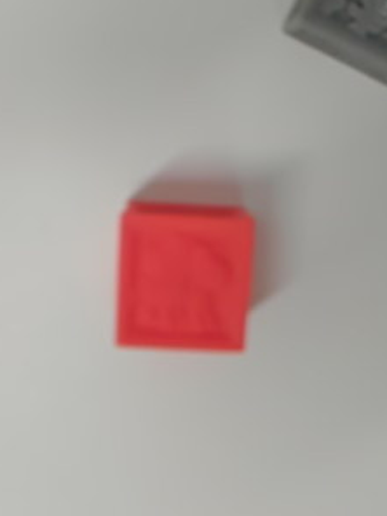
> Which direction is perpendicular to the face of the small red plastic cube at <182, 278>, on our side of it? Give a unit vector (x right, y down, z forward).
(0.04, 0.08, -1.00)
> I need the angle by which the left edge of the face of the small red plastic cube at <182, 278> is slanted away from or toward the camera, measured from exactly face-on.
toward the camera by 2 deg
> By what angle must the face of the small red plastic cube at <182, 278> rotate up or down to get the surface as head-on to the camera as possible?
turn it up by 6 deg
